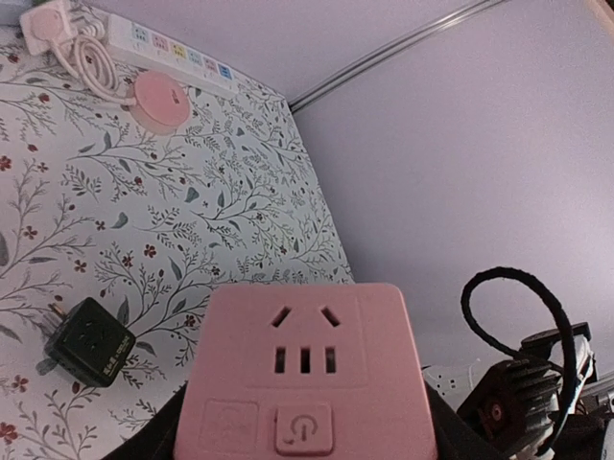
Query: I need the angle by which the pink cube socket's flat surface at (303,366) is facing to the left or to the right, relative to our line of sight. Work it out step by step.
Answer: Normal (right, down, forward): x=0.03, y=-0.80, z=-0.59
Result: 1 degree right
